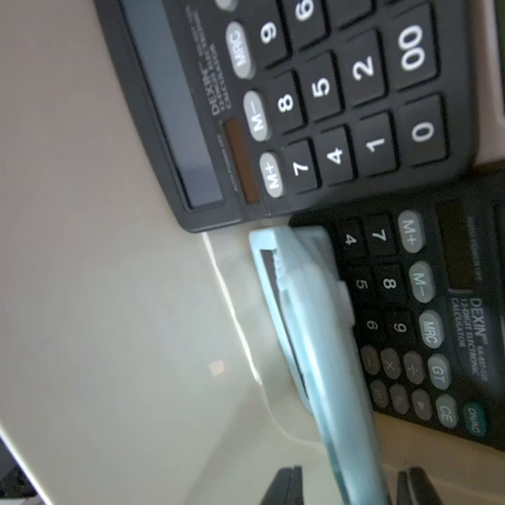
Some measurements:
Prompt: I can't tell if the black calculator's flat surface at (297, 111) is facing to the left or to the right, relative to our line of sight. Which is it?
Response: to the left

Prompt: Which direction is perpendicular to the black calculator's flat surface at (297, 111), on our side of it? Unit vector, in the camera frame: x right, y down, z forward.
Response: x=-0.66, y=0.30, z=-0.68

